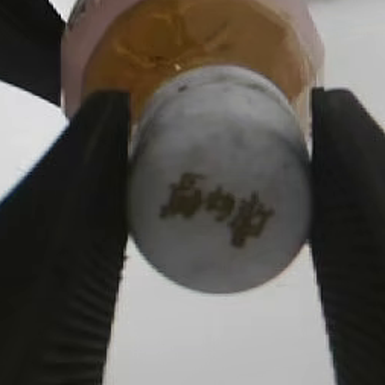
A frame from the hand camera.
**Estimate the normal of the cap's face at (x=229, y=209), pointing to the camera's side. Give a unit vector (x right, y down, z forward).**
(0.04, 0.40, -0.92)

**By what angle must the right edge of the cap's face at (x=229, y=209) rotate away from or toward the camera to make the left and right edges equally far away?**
turn it 5° toward the camera

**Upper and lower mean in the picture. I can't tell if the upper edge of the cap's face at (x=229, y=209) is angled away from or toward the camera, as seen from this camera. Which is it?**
toward

